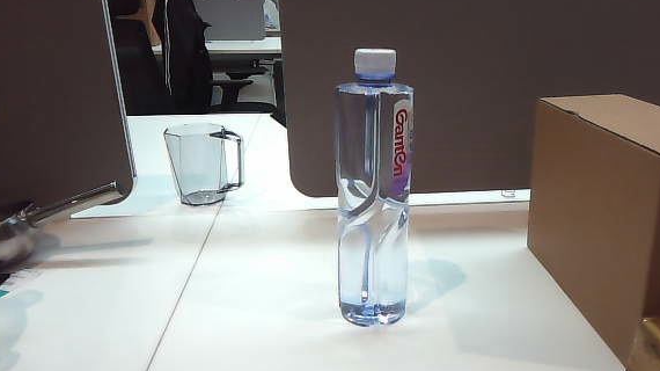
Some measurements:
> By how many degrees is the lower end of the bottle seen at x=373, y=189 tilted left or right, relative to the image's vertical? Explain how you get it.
Ends: lower x=371, y=326; upper x=374, y=50
Result: 0 deg
